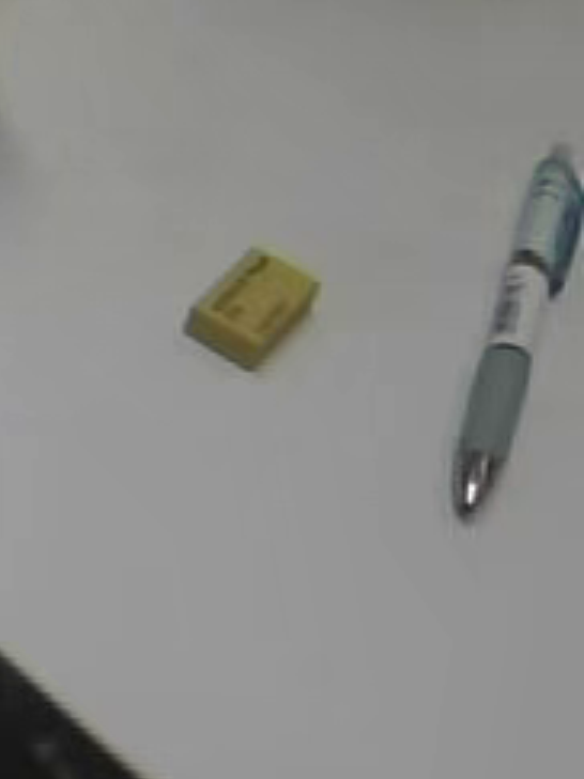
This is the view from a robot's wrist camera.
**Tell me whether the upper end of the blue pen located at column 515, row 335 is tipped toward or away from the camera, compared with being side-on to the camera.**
away

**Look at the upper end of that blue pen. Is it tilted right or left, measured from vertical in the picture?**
right

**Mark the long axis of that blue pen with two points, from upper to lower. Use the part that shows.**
column 573, row 147 and column 458, row 517

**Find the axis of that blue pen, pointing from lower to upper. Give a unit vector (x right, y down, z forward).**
x=0.26, y=-0.69, z=0.67

